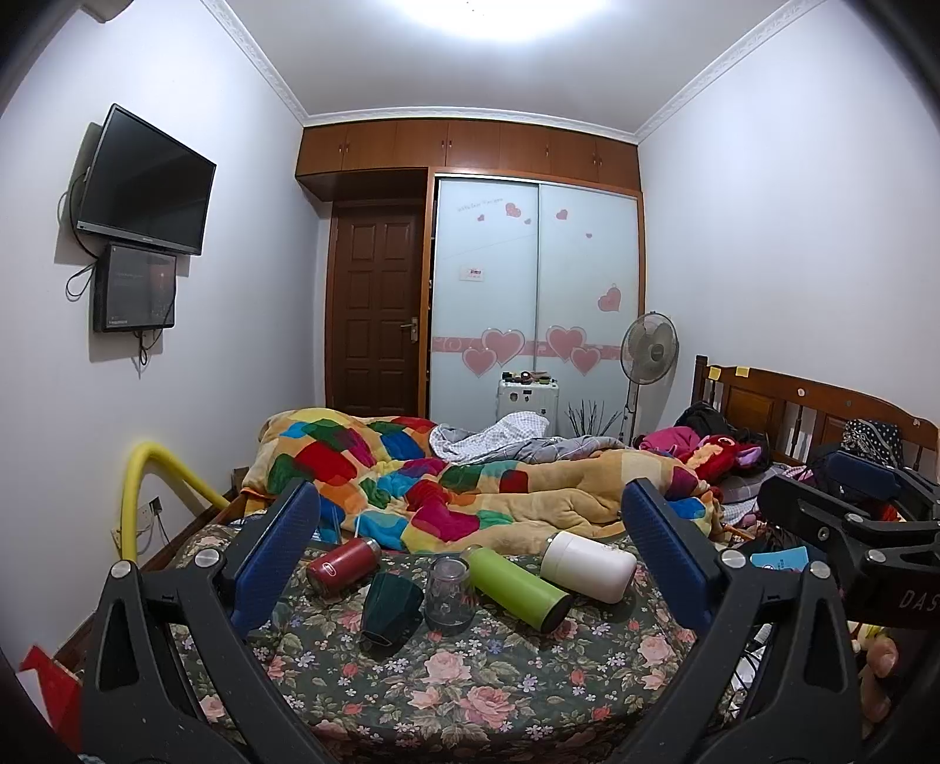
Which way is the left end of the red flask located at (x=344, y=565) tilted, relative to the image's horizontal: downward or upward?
down
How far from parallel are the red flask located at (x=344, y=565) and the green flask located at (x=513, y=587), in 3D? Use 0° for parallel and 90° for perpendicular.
69°
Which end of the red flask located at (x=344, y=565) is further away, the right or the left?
right
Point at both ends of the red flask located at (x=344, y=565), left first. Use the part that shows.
(x=311, y=585) and (x=378, y=544)
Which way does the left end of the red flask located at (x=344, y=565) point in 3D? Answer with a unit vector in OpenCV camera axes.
x=-0.51, y=0.15, z=-0.84
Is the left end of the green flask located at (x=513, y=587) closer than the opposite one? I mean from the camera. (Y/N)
N
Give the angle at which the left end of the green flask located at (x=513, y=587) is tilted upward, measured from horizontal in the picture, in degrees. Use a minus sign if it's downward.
37
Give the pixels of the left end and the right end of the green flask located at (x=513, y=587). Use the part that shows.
(x=465, y=550) and (x=561, y=622)
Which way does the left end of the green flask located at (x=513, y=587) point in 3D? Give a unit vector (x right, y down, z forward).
x=-0.61, y=-0.19, z=0.77
